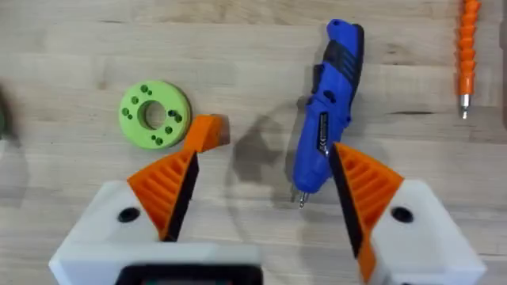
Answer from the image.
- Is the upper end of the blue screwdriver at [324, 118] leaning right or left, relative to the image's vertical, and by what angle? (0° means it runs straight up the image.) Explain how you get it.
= Ends: upper [353, 22]; lower [298, 207]
Result: 16° right
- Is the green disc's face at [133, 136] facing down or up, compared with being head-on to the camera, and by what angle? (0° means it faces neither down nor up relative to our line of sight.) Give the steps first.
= Normal (right, down, forward): [-0.09, 0.06, -0.99]
Result: 3° down
